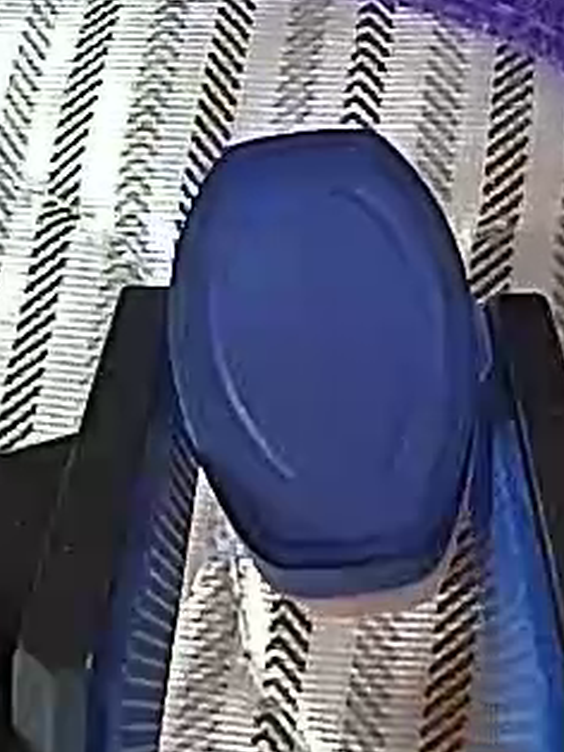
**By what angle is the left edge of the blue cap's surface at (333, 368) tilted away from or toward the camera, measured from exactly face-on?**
0°

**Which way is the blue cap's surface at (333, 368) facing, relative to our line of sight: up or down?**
up

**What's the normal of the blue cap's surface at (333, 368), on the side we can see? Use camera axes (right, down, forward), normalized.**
(-0.03, -0.29, -0.96)

